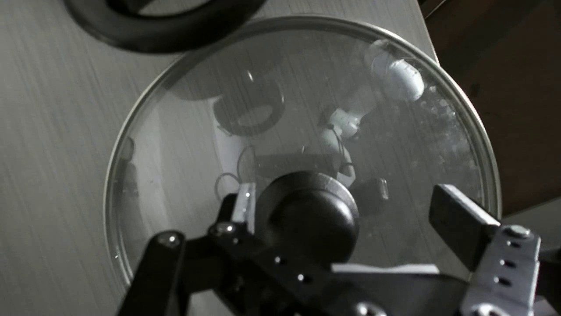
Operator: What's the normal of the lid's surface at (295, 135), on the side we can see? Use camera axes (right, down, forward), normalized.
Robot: x=-0.01, y=0.04, z=-1.00
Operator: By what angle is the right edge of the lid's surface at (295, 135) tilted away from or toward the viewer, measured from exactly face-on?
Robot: 2 degrees away
